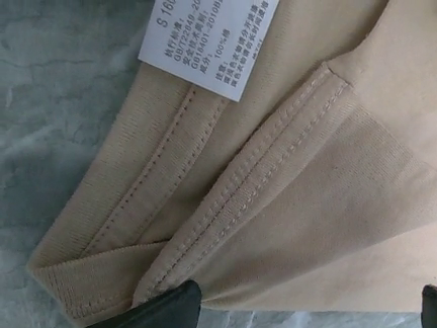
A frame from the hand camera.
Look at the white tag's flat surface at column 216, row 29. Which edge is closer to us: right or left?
The left edge.
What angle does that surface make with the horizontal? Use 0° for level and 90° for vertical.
3°.
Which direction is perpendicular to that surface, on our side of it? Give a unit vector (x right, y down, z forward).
(0.26, 0.33, -0.91)
